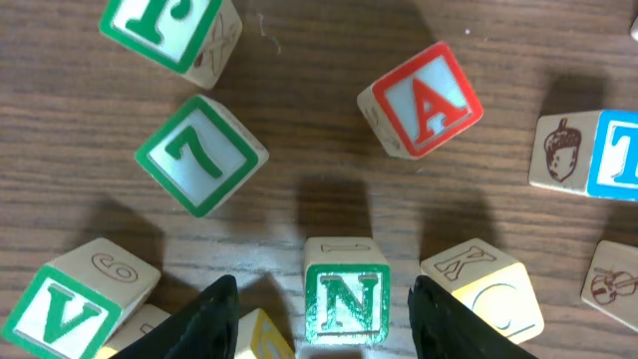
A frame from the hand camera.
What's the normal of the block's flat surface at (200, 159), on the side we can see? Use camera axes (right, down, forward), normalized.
x=0.05, y=0.12, z=-0.99
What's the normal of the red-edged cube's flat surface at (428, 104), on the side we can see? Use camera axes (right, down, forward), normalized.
x=0.05, y=0.12, z=-0.99
